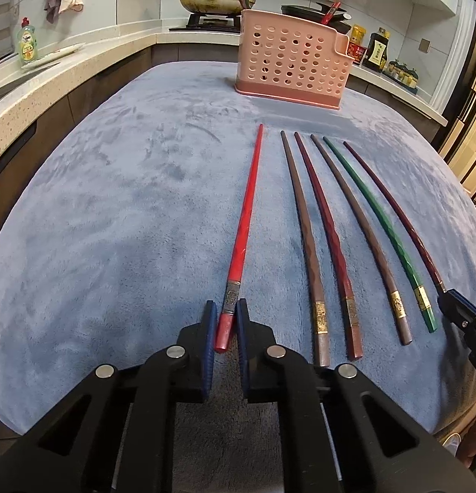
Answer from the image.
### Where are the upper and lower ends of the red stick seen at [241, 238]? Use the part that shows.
[261, 124] and [219, 352]

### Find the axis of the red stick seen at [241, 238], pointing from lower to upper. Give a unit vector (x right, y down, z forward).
x=0.16, y=-0.81, z=0.56

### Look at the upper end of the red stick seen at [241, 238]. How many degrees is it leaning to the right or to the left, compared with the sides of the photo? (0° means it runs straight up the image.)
10° right

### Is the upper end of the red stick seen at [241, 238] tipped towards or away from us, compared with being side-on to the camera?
away

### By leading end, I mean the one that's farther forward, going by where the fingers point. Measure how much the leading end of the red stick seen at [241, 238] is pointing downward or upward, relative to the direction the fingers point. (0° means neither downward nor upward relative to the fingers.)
40° up

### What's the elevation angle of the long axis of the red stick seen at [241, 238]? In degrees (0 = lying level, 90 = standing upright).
0°

